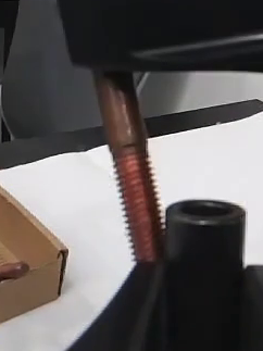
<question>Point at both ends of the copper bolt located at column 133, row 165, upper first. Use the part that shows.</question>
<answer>column 114, row 68 and column 152, row 262</answer>
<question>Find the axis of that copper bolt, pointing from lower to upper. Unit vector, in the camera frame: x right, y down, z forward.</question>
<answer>(-0.19, -0.98, 0.10)</answer>
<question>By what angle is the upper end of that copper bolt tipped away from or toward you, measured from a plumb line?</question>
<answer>Away by 34°</answer>
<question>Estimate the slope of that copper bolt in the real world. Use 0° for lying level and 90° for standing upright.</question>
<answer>52°</answer>
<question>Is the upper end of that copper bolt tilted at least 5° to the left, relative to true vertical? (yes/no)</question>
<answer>Yes</answer>
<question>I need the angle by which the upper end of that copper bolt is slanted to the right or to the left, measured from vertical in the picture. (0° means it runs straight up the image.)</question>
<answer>Left by 11°</answer>
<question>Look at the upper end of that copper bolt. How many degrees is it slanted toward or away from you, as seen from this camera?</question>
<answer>Away by 7°</answer>
